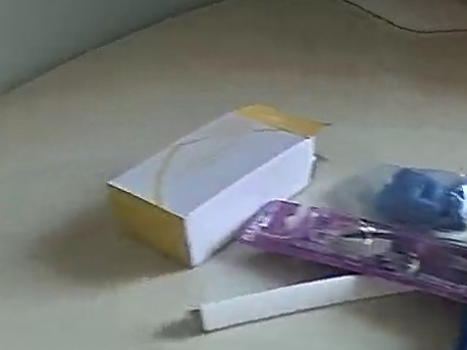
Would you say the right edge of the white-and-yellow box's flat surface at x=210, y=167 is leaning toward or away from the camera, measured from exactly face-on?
Toward
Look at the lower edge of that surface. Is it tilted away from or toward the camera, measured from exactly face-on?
Toward
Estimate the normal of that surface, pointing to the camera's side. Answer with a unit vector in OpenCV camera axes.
[-0.08, -0.82, -0.56]
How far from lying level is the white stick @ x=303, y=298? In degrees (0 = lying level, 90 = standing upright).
0°
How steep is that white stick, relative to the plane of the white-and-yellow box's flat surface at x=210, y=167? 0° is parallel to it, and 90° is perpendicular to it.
0°
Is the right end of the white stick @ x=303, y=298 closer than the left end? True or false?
False
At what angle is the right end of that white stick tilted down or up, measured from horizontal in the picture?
Up by 10°
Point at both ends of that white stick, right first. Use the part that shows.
x=411, y=281 and x=197, y=320
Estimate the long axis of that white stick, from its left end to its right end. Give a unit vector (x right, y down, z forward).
[0.97, -0.19, 0.14]
